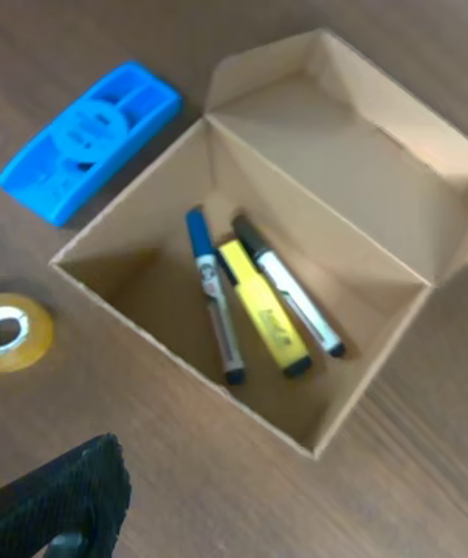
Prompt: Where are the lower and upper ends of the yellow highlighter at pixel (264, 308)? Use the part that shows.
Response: (302, 372) and (224, 243)

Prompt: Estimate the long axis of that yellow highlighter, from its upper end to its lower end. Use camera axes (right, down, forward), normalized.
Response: (0.49, 0.84, -0.24)

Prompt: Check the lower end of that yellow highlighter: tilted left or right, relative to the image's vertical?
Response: right

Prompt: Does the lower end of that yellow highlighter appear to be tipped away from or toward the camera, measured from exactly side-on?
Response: toward

